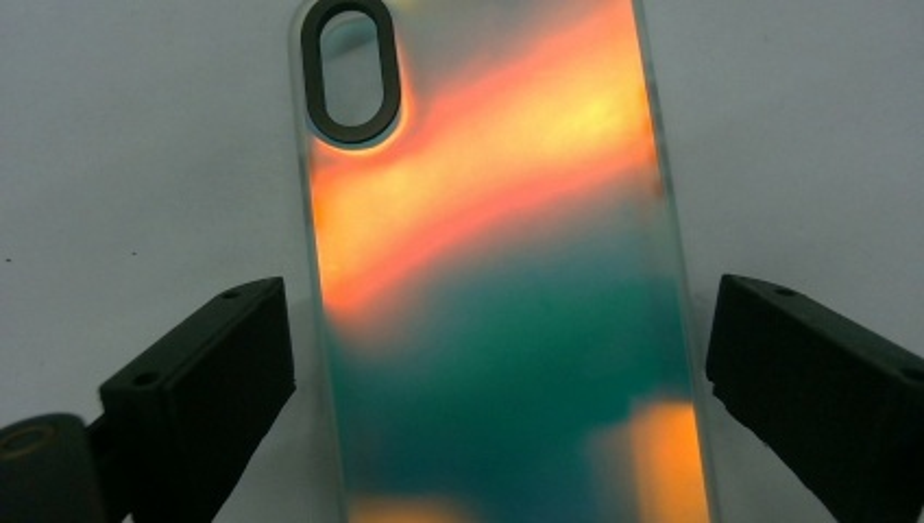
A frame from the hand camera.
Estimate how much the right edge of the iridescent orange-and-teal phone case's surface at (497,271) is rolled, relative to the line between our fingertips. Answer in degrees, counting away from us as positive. -2
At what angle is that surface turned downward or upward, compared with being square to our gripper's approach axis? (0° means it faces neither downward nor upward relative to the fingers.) upward by 20 degrees
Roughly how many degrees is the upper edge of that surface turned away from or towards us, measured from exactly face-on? away from us by 1 degree
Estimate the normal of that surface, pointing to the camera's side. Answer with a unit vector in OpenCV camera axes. [-0.03, -0.04, -1.00]
